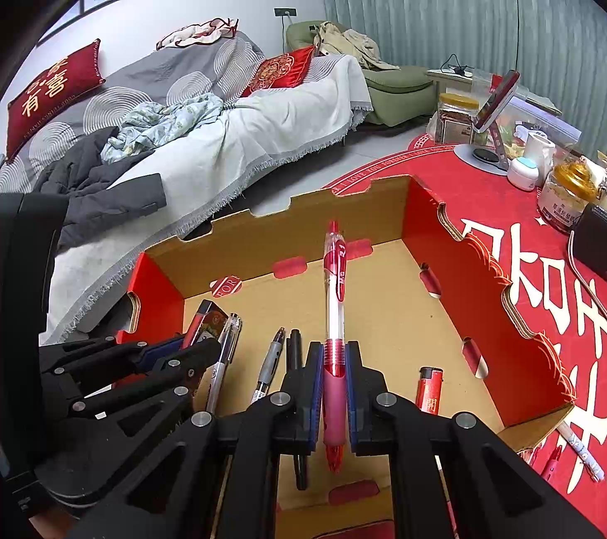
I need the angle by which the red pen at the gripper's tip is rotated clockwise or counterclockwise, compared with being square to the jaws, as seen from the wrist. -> 1° counterclockwise
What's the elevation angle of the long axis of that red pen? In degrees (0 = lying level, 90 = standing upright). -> 12°
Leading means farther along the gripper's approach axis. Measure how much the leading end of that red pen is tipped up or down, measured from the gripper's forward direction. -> 49° up
